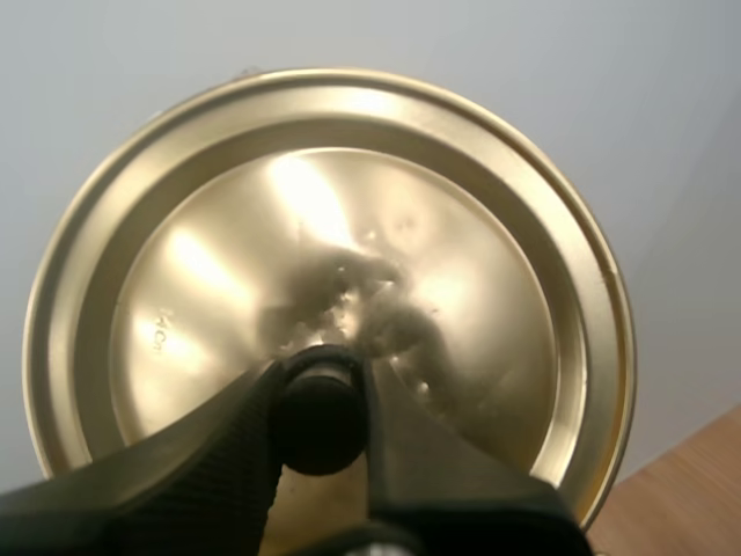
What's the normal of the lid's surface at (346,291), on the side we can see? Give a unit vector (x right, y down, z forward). x=0.01, y=0.09, z=-1.00
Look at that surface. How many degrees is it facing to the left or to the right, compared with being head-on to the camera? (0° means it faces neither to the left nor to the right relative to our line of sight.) to the left by 3°
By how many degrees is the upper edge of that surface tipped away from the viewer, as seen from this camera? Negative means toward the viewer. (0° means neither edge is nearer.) -7
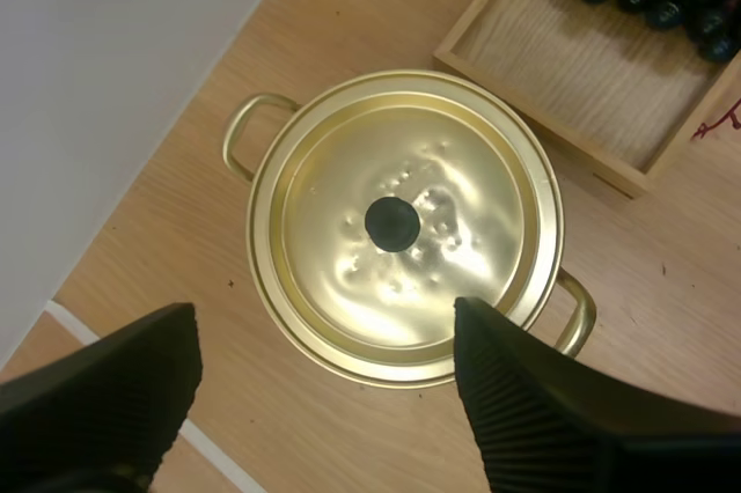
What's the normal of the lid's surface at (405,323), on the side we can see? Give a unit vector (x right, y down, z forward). x=-0.20, y=0.00, z=-0.98
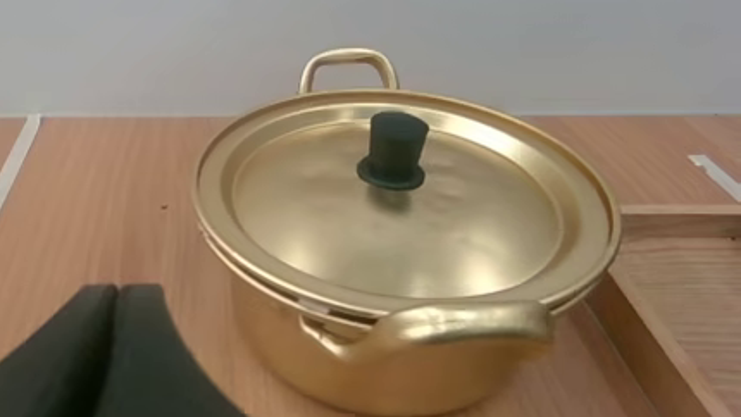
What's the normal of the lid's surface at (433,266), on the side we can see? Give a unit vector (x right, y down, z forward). x=0.08, y=-0.82, z=-0.57
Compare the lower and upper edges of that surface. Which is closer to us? the lower edge
